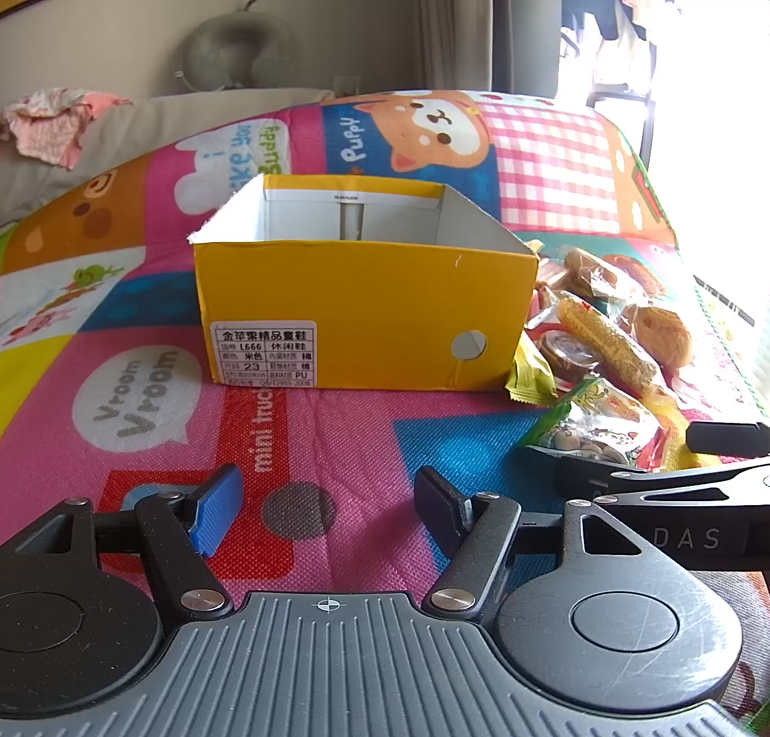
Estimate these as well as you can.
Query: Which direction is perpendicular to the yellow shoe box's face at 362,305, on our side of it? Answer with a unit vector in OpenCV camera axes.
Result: [0.10, 0.60, -0.79]
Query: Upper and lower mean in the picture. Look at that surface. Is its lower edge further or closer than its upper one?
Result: Further.
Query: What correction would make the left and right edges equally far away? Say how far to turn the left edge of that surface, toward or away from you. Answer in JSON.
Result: {"turn": "away", "degrees": 4}
